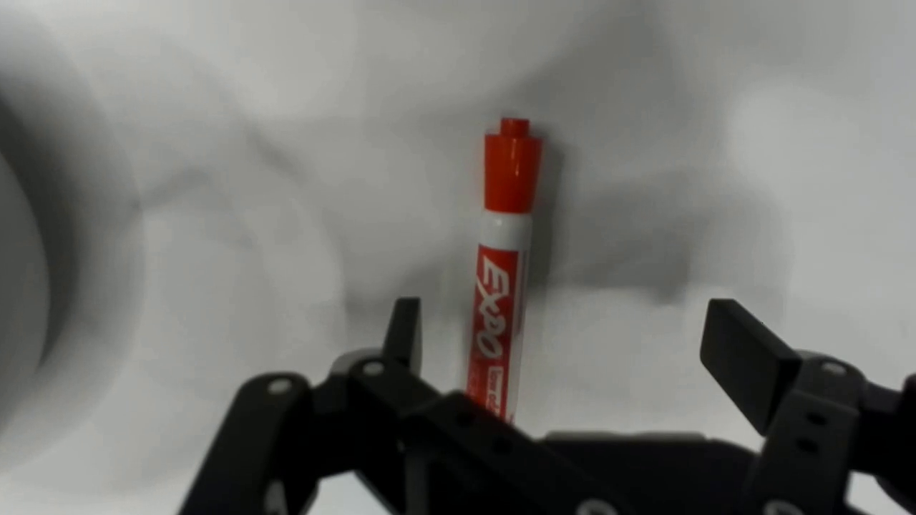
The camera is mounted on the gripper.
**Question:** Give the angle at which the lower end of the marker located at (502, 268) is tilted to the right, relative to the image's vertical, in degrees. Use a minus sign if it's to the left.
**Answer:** -5

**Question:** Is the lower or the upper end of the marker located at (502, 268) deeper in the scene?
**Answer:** Lower

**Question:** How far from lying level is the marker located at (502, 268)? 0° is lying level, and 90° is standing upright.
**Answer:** 3°

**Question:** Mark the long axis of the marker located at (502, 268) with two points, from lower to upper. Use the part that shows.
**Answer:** (488, 419) and (515, 118)

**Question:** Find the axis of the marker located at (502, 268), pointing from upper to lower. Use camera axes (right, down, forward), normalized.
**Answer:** [-0.07, 0.98, 0.20]

